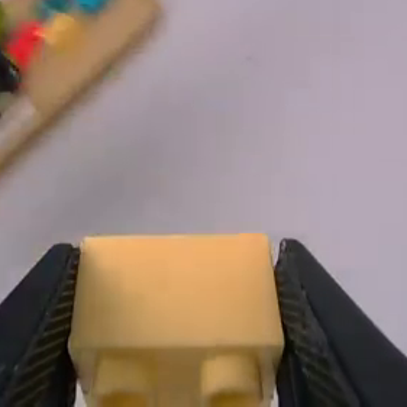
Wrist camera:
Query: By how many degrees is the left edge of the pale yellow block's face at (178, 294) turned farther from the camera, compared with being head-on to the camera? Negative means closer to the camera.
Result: 0
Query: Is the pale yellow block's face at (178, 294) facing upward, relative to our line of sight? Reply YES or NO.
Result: YES
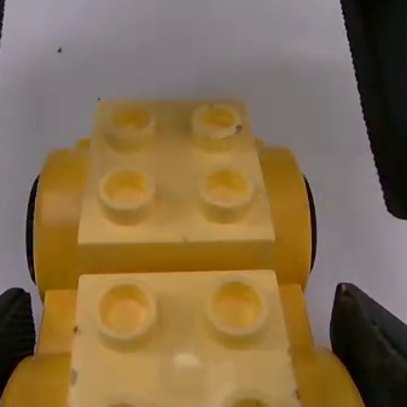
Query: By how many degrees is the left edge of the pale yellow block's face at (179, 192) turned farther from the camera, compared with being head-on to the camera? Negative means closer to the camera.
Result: -2
